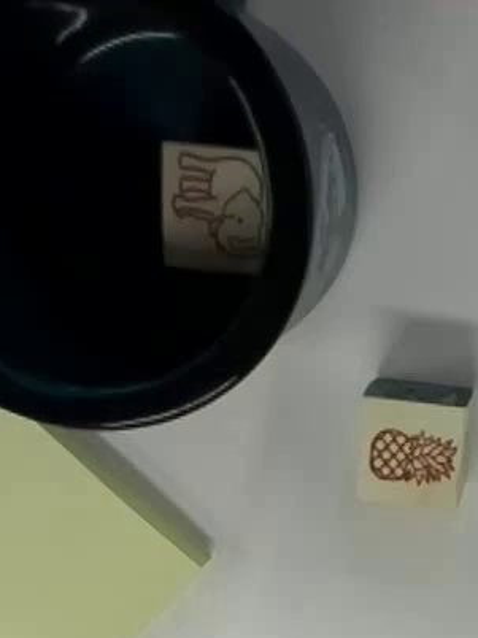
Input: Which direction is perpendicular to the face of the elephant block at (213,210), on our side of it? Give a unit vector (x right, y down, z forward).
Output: [-0.32, 0.19, -0.93]
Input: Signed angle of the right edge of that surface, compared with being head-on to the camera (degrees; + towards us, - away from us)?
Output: 20
